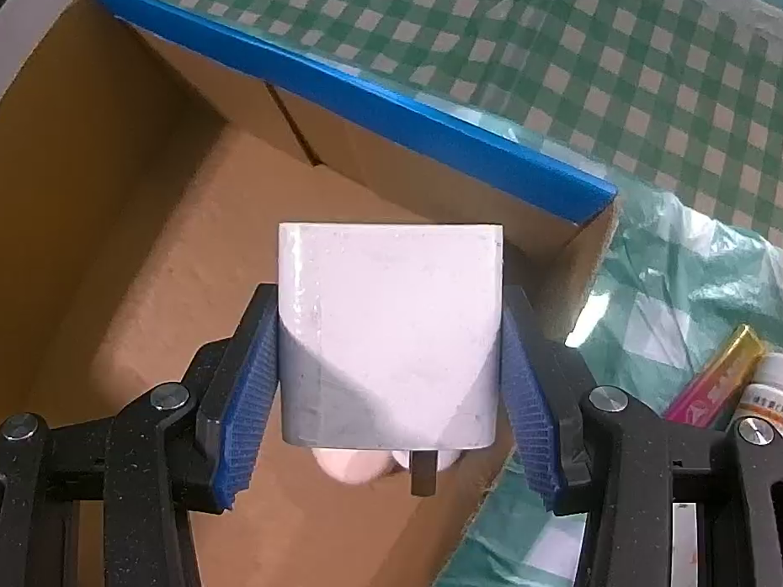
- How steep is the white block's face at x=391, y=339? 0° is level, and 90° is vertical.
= 15 degrees
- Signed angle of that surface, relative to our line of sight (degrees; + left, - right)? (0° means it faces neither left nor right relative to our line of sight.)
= -1
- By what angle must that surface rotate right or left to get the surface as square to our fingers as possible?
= Turn it 1 degree left
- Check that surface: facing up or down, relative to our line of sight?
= Down
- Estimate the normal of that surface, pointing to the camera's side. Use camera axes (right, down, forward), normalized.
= (0.02, 0.10, -1.00)
